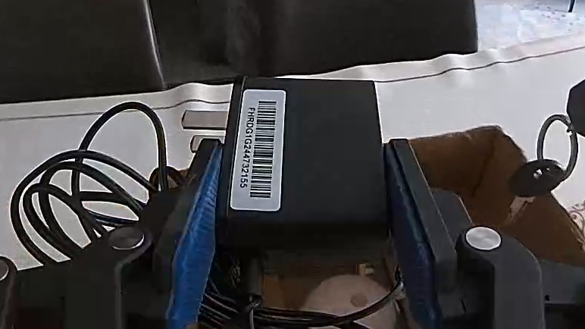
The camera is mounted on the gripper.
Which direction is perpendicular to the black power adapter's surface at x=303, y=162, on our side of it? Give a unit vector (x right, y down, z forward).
(0.04, -0.48, -0.87)
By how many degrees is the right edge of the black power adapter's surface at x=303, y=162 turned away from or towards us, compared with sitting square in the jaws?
3° away
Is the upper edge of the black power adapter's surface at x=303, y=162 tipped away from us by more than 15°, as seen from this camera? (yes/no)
yes
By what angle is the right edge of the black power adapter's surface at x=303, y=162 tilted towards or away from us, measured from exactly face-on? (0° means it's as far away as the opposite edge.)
4° away
